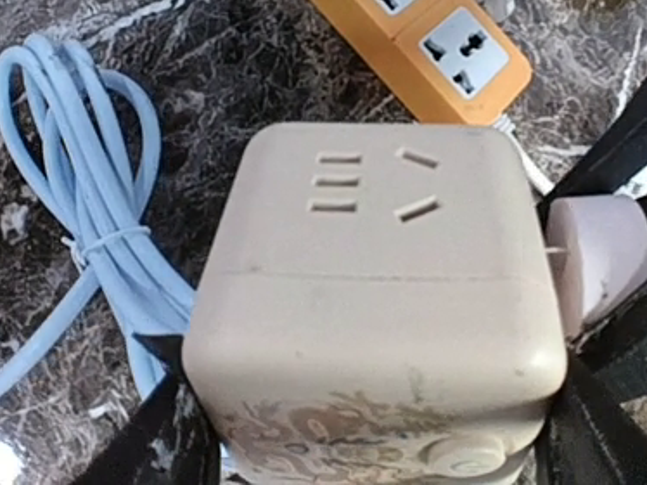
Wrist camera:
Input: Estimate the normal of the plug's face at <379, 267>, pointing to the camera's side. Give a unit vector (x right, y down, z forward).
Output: x=-0.06, y=-0.69, z=-0.73
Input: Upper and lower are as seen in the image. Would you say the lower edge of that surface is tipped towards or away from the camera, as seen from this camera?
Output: towards the camera
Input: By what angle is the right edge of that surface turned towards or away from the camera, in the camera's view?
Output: 0 degrees
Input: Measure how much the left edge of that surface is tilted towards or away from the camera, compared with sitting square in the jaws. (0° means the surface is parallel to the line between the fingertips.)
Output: towards the camera by 1 degree
